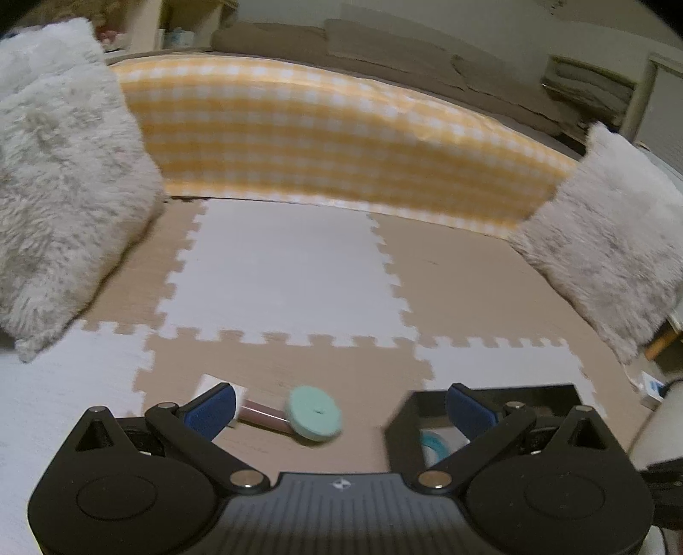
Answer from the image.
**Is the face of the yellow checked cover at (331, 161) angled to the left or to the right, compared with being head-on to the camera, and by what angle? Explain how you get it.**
Normal (right, down, forward): x=0.05, y=0.81, z=-0.58
Result: to the right by 2°

